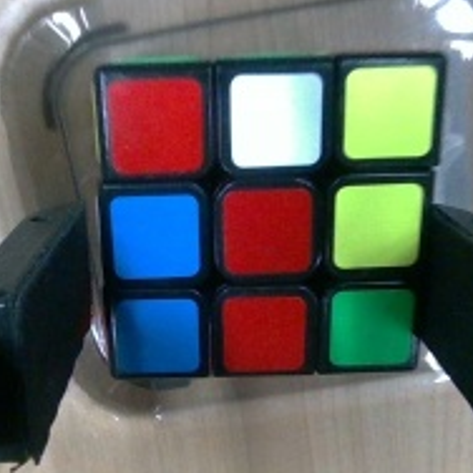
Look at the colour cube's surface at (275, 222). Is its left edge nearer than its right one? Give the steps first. Normal (right, down, forward): (0.11, 0.28, -0.95)
Result: Yes.
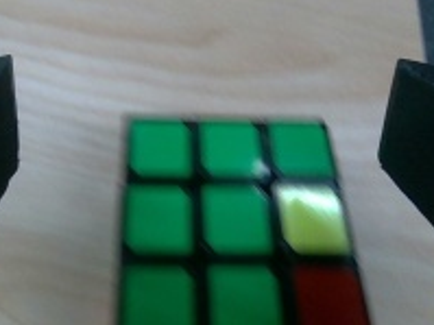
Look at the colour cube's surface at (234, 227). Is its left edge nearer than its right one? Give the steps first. Normal (right, down, forward): (0.14, -0.39, -0.91)
Result: Yes.
